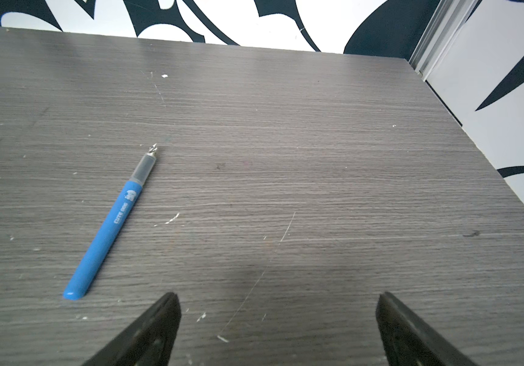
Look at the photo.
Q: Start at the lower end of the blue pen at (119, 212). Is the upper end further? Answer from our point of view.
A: Yes.
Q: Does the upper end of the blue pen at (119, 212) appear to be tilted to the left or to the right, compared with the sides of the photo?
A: To the right.
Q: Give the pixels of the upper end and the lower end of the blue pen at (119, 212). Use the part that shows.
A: (157, 144) and (70, 299)
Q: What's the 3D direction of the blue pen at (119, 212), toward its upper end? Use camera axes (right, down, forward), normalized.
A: [0.11, -0.79, 0.60]
